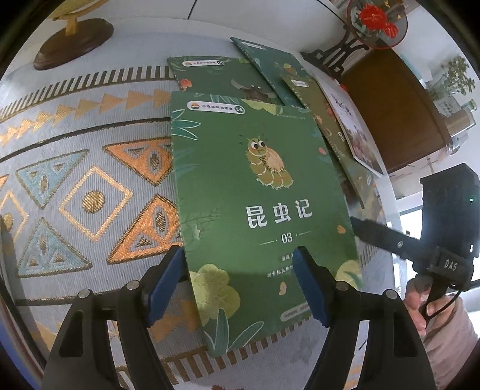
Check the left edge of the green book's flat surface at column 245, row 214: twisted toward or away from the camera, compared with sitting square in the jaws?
Toward
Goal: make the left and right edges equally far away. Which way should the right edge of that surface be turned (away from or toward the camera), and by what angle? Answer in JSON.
{"turn": "toward", "degrees": 23}
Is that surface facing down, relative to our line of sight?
Nope
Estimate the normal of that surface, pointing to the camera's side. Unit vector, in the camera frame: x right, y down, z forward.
x=0.35, y=-0.28, z=-0.90
